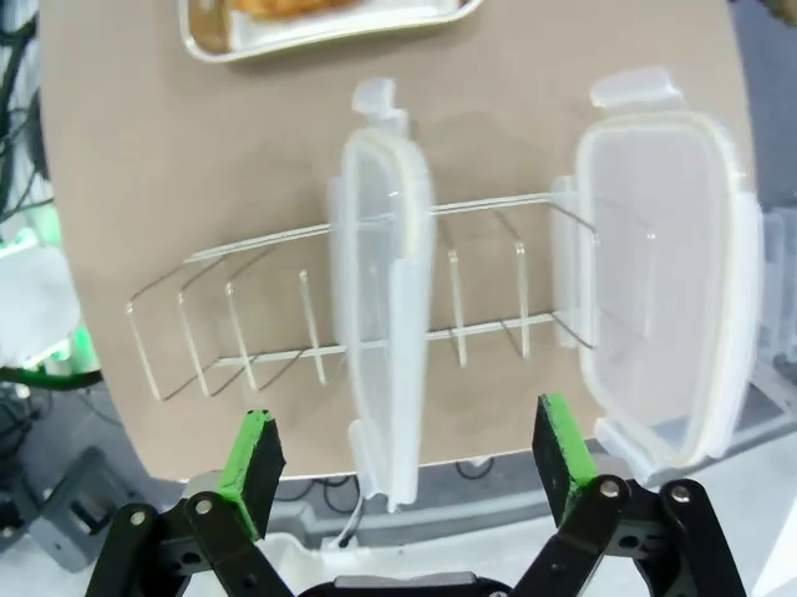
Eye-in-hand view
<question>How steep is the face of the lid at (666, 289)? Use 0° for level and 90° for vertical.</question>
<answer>82 degrees</answer>
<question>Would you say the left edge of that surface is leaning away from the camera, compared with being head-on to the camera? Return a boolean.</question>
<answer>true</answer>
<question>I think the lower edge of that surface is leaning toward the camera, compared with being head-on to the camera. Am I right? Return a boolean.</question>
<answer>false</answer>
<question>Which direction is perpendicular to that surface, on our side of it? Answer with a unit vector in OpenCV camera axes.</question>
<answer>x=-0.99, y=0.14, z=-0.05</answer>
